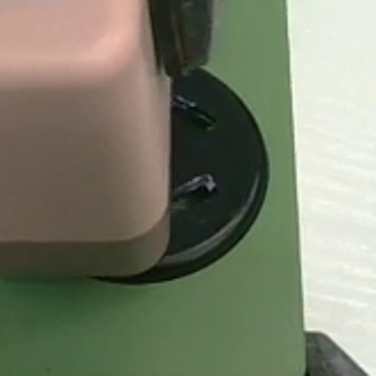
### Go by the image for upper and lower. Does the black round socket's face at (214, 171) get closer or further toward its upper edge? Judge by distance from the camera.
Further.

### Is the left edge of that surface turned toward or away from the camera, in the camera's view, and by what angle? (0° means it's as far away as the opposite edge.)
4 degrees toward.

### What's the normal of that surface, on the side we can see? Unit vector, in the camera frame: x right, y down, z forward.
(0.04, -0.48, -0.88)

